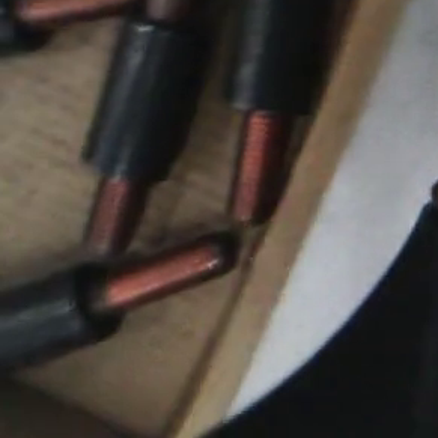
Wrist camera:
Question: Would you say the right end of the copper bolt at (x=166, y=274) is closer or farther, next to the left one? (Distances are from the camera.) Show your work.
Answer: Ends: right (x=238, y=246); left (x=89, y=304)
Axis, left to right (right, down, forward): x=0.88, y=-0.32, z=-0.35
Result: Closer.

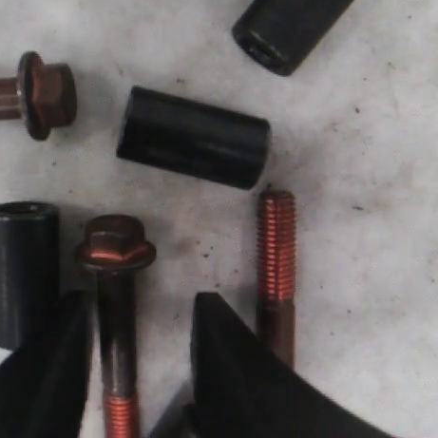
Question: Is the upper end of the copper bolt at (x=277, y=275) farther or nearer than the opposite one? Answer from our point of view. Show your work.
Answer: Ends: upper (x=278, y=191); lower (x=276, y=365)
Axis, lower to upper (right, down, forward): x=0.00, y=-0.98, z=-0.22
Result: Nearer.

